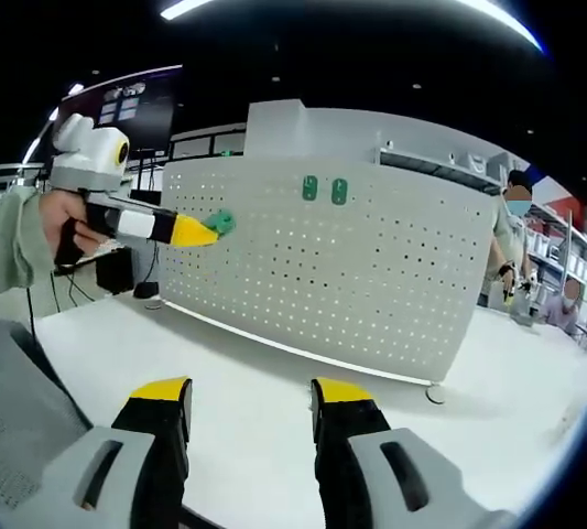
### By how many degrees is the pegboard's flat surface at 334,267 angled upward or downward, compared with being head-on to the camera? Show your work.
Normal (right, down, forward): x=-0.29, y=0.17, z=-0.94
Result: Down by 10°

